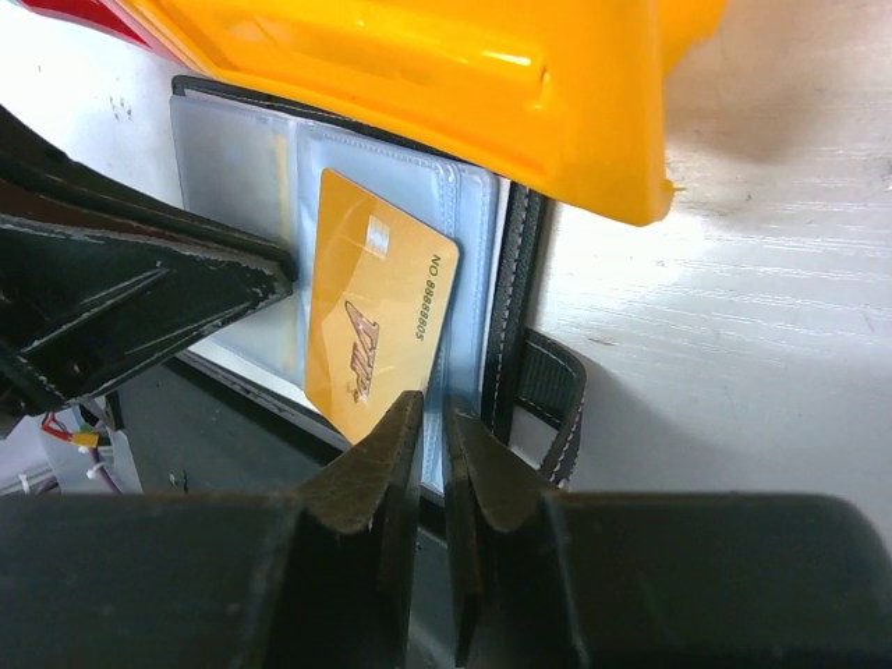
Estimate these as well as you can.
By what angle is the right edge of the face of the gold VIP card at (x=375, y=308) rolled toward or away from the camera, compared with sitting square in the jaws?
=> toward by 44 deg
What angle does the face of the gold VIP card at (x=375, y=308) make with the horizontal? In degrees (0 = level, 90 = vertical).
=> 3 deg
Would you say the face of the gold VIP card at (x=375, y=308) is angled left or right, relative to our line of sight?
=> left
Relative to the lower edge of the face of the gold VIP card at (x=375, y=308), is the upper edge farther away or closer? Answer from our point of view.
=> closer
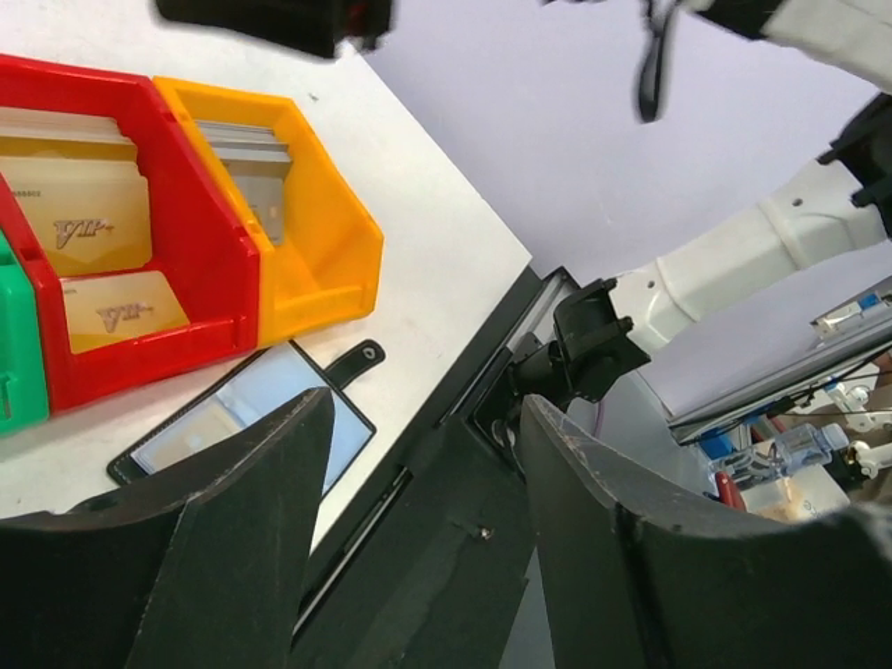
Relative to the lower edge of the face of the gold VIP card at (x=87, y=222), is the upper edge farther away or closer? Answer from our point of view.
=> closer
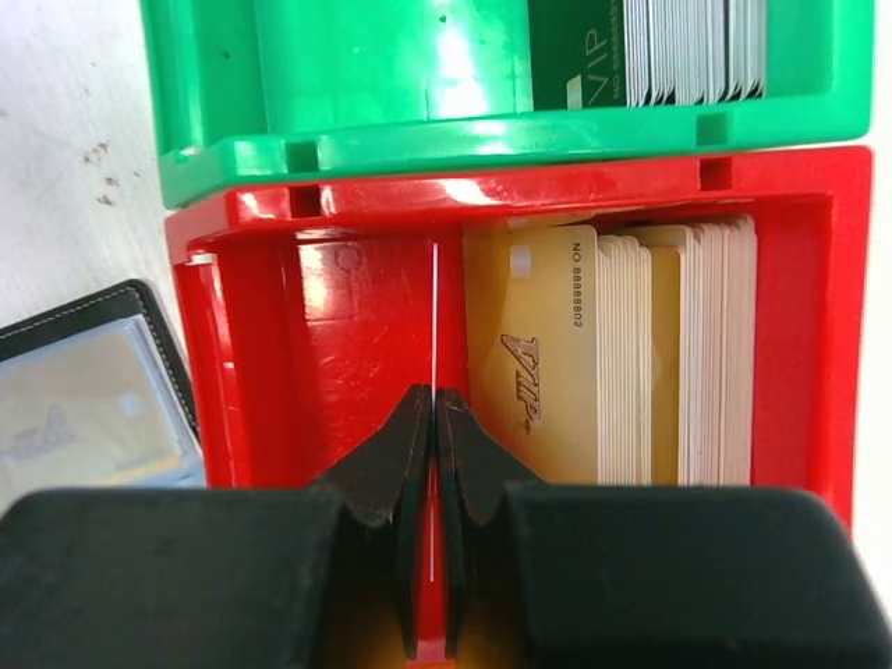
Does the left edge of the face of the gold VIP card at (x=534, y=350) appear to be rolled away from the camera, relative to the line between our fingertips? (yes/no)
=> yes
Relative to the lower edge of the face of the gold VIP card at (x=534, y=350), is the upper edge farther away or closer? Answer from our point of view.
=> closer
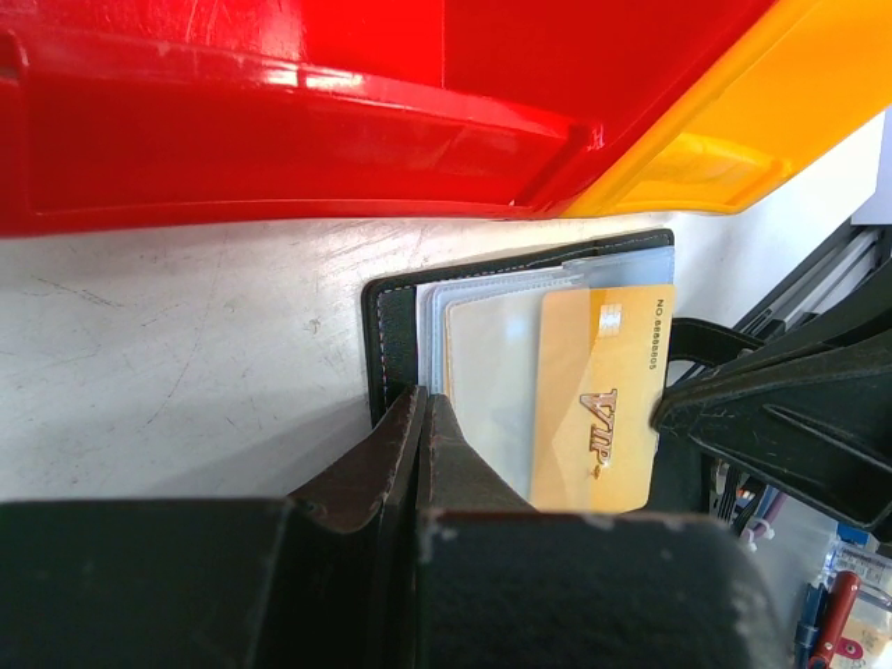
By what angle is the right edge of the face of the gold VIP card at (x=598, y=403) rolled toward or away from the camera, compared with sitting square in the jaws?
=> away by 17 deg
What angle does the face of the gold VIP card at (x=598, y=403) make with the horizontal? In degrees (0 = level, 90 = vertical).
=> 26 deg
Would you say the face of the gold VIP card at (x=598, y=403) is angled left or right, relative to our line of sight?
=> right
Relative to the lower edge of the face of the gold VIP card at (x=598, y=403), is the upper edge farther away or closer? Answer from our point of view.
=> closer
